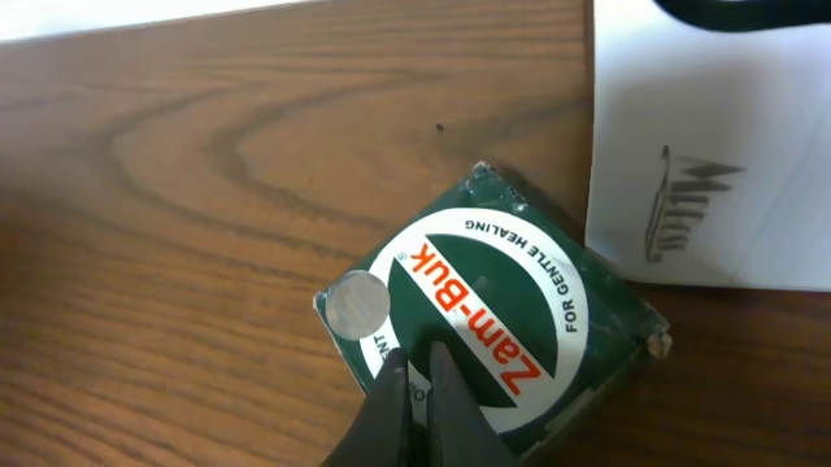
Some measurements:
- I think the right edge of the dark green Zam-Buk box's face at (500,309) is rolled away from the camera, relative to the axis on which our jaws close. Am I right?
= no
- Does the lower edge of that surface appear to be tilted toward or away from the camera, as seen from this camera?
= toward
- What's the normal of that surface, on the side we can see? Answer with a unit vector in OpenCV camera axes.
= (-0.30, -0.38, -0.87)
